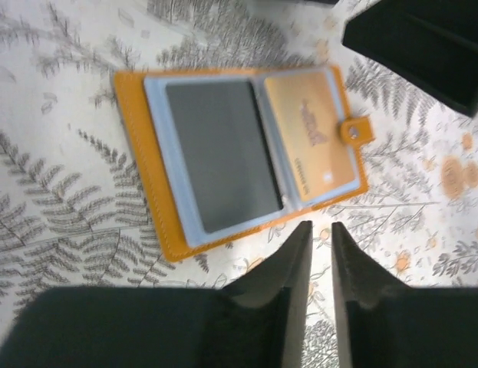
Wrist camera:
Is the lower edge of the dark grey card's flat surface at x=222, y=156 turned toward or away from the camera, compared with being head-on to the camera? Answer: toward the camera
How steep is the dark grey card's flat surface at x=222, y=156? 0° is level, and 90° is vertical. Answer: 0°
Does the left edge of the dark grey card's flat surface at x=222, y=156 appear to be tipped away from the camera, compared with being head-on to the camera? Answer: no
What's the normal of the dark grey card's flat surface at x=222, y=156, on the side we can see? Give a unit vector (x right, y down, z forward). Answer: [0.38, -0.10, -0.92]
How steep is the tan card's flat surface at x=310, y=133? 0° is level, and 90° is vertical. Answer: 0°
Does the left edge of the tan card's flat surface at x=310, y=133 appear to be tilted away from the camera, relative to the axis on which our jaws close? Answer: no
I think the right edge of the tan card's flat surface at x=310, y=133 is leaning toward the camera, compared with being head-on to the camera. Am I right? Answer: no
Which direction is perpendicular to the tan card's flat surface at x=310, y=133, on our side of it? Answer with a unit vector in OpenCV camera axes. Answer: [0.38, -0.09, -0.92]
